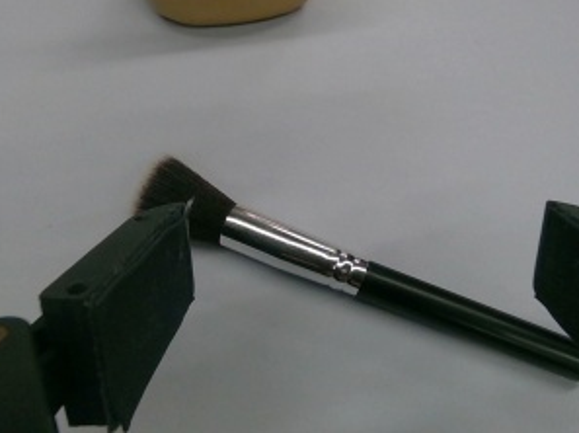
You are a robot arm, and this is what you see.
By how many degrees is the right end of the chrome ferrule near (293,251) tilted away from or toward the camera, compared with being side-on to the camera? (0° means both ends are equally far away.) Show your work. Ends: right (363,279); left (224,223)
Axis, left to right (right, down, forward): x=0.92, y=0.36, z=-0.16
Result: 7 degrees toward.
